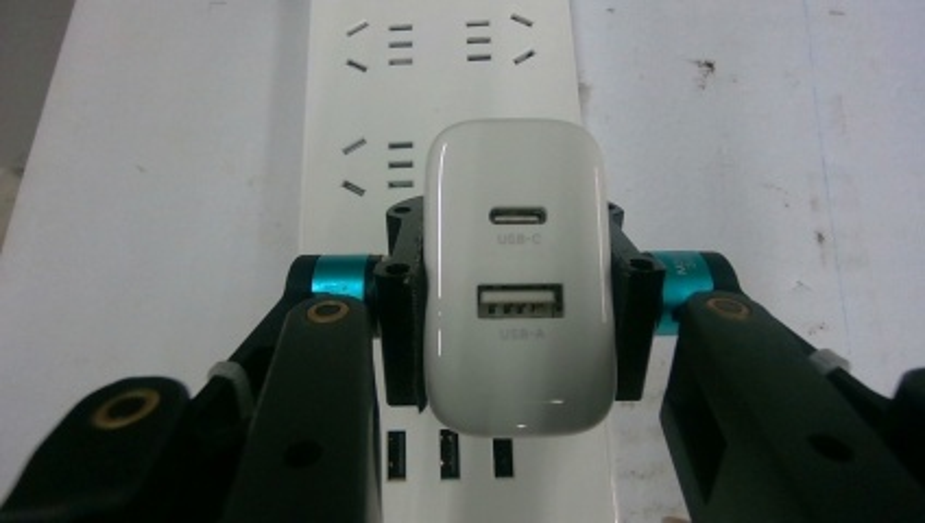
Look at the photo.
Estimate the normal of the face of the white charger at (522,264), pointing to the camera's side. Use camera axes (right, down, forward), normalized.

x=-0.04, y=-0.23, z=-0.97

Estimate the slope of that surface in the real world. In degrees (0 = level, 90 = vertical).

1°

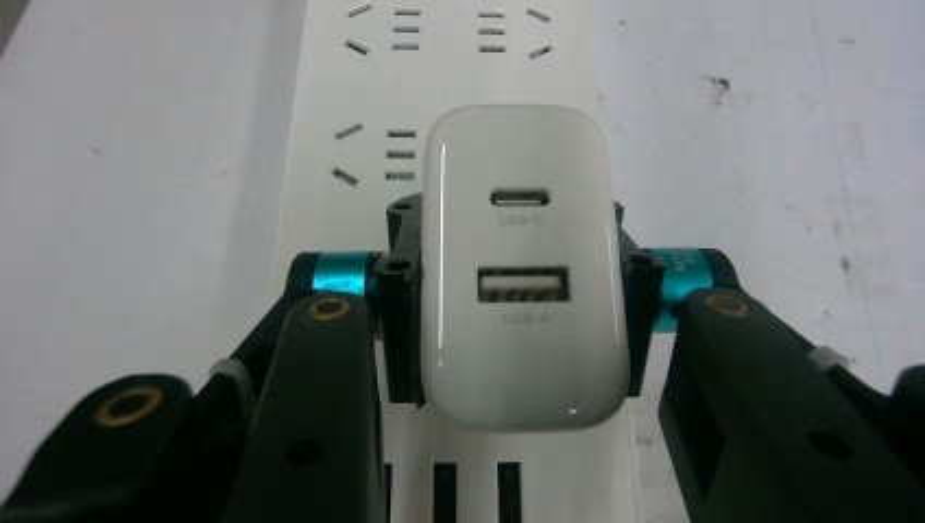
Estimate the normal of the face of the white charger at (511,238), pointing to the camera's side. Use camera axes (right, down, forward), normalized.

x=-0.06, y=-0.36, z=-0.93

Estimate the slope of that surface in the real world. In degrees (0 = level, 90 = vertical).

6°

